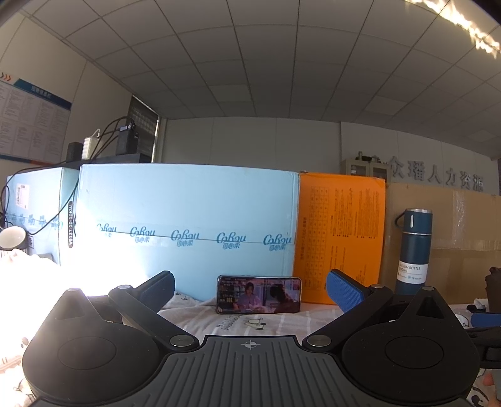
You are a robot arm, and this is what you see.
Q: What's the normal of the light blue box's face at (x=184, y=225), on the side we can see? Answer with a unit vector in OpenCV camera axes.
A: [0.07, -0.04, -1.00]
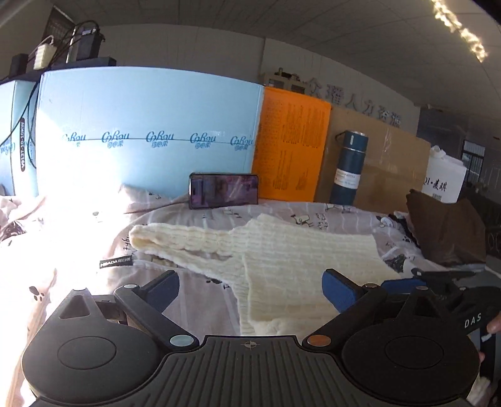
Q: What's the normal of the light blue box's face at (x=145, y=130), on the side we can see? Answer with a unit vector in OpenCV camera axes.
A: [0.45, 0.34, -0.82]
